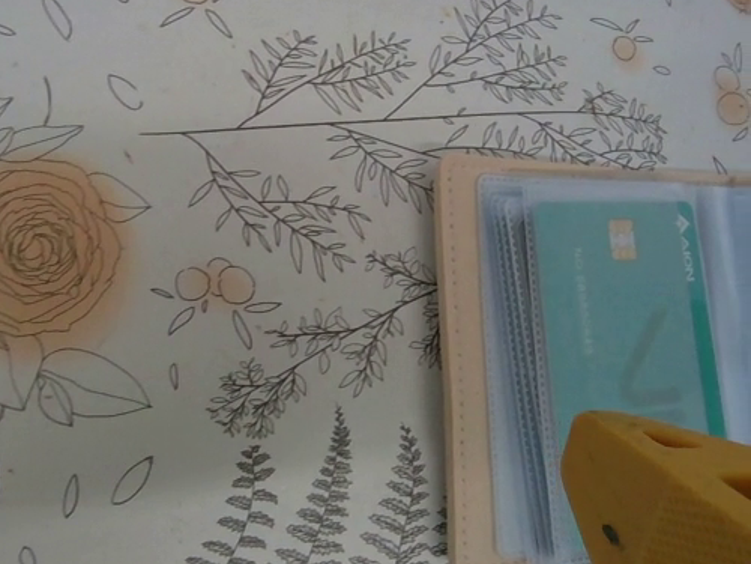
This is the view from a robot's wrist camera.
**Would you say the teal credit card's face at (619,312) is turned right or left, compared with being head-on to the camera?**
right

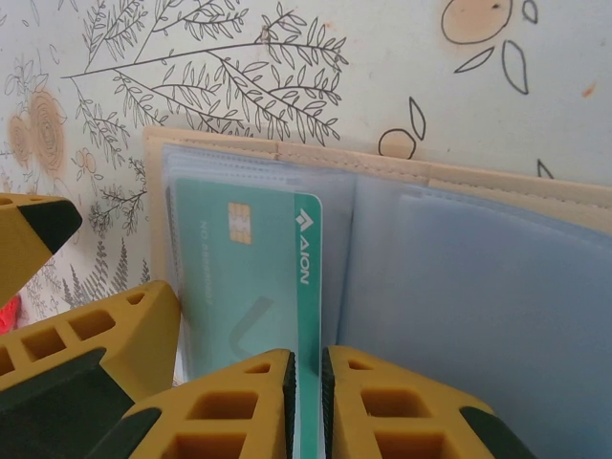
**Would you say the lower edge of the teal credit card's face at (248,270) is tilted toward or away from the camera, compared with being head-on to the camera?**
away

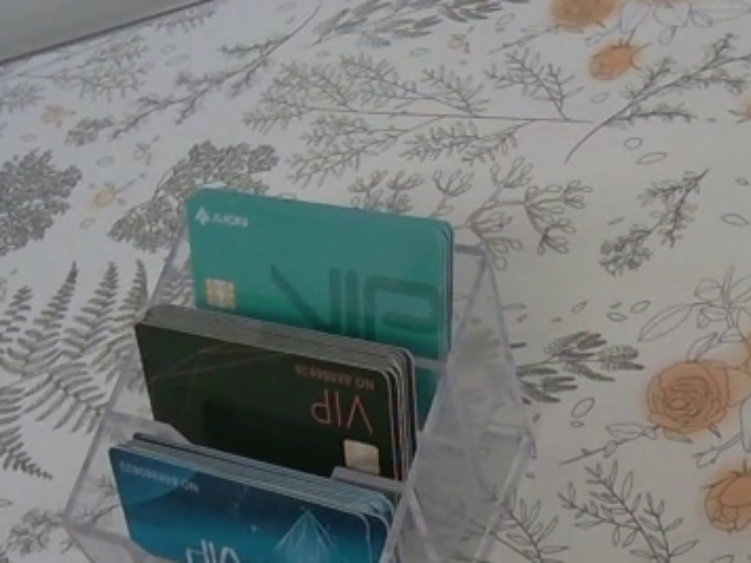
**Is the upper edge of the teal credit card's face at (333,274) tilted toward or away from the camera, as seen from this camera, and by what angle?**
3° toward

